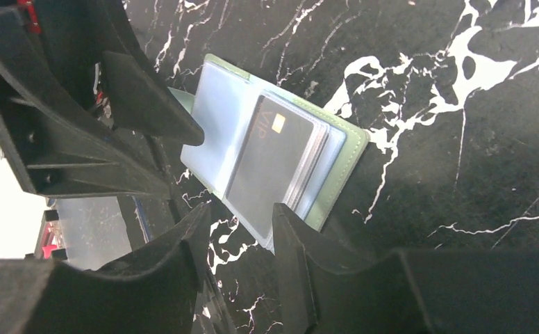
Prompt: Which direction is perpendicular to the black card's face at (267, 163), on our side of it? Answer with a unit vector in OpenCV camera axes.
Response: x=-0.71, y=0.00, z=-0.71

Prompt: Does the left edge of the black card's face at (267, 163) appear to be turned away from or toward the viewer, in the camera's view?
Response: Away.

